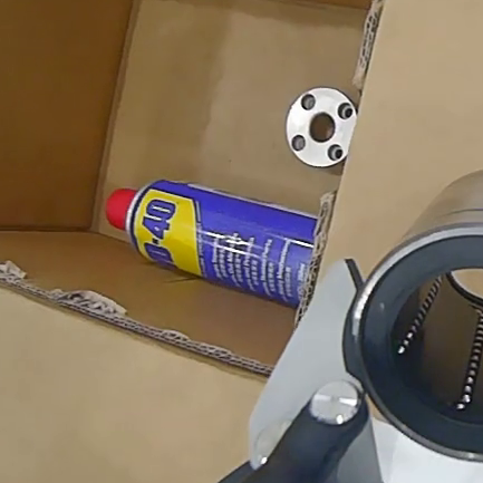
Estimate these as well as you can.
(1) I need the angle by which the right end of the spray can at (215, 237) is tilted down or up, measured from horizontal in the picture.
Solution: 18° down
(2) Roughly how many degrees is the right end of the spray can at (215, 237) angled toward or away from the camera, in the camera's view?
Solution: 38° toward
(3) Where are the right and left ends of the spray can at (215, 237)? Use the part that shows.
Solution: (311, 269) and (106, 201)
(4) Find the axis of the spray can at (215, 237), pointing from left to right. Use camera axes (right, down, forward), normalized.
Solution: x=0.78, y=0.27, z=-0.57
